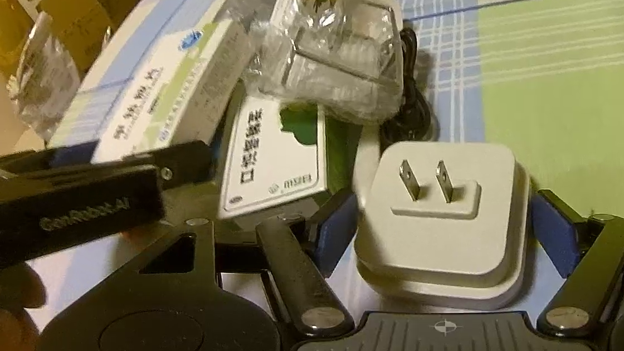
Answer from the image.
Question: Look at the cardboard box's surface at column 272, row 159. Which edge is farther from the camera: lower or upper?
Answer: upper

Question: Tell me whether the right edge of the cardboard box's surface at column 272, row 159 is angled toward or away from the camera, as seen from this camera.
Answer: toward

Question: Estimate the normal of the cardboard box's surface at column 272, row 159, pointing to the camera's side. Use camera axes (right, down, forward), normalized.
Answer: x=-0.44, y=-0.56, z=-0.70

